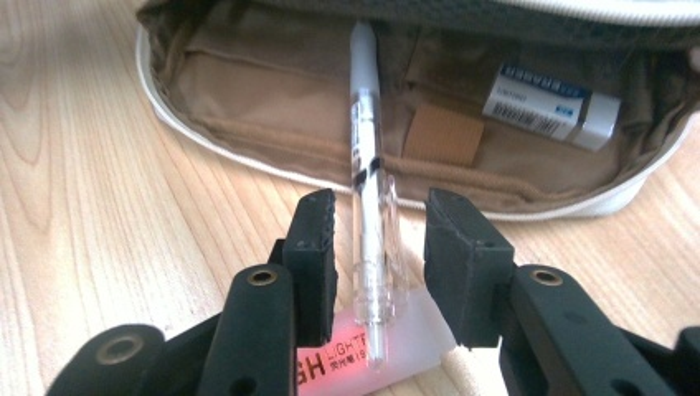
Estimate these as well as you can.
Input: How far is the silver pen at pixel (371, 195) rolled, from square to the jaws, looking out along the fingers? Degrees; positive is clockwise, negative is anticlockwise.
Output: -3
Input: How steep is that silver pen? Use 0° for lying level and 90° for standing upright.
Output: 0 degrees
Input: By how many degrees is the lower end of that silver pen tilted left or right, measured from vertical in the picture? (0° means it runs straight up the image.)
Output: 4 degrees right
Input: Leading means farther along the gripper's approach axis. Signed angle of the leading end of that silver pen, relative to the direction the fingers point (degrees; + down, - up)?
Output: -48
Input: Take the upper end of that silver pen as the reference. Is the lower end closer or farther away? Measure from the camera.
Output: closer
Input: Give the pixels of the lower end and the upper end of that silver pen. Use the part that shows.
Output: (384, 368) and (358, 22)
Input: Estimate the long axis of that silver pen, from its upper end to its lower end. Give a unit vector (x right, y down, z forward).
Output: [0.04, 0.91, -0.41]
